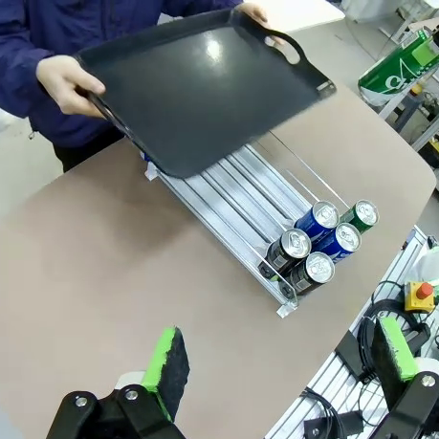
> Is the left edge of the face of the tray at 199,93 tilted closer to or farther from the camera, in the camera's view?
closer
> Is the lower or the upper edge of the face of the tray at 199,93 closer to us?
lower
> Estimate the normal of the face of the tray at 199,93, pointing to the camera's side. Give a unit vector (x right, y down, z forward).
(0.28, -0.44, -0.86)
